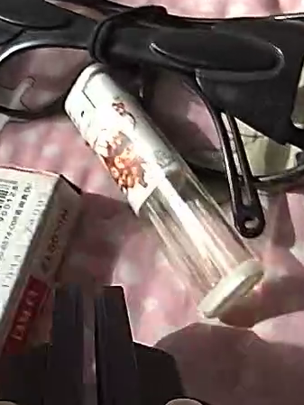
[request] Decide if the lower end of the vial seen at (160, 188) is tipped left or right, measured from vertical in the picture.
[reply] right
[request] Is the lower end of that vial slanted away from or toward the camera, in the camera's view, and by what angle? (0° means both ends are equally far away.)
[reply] 27 degrees toward the camera
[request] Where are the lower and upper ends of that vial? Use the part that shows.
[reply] (244, 301) and (73, 76)
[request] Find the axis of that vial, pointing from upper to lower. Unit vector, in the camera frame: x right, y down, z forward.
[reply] (0.54, 0.73, -0.42)
